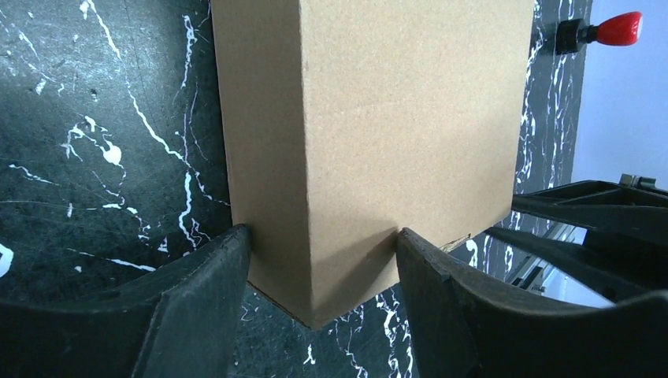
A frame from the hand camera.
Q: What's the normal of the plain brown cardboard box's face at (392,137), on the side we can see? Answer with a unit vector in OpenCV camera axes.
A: x=0.67, y=0.17, z=-0.72
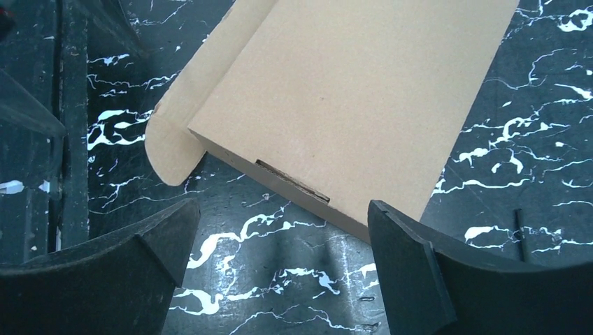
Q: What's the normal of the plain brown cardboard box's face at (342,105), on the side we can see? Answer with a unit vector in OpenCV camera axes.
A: x=-0.02, y=-0.28, z=-0.96
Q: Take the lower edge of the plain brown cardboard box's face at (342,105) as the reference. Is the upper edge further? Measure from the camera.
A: Yes
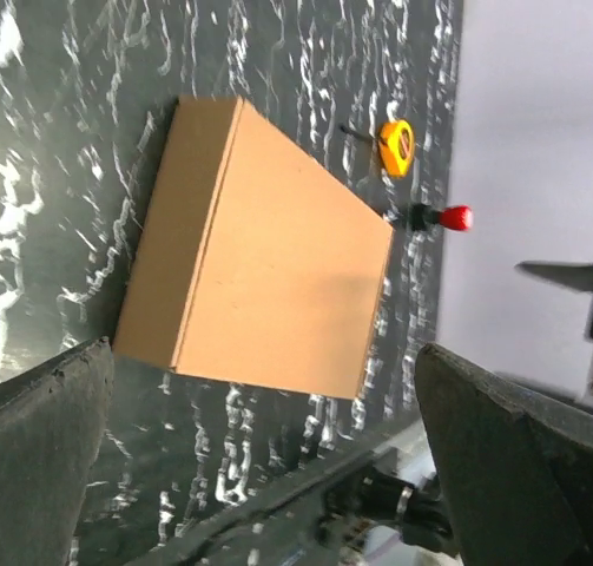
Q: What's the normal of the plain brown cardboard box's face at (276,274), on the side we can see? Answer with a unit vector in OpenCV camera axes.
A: x=0.82, y=0.10, z=-0.57
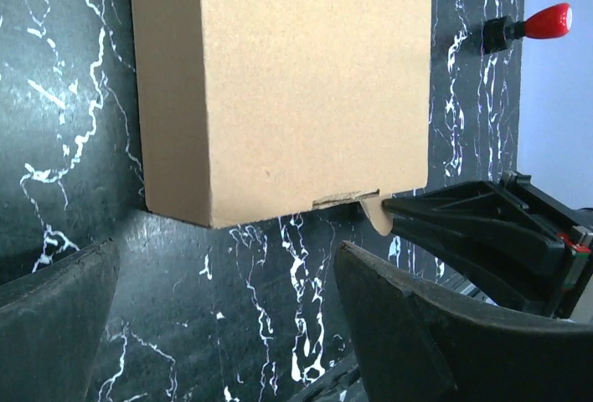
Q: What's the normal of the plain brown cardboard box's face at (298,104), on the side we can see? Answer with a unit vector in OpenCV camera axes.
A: x=0.73, y=0.09, z=-0.68
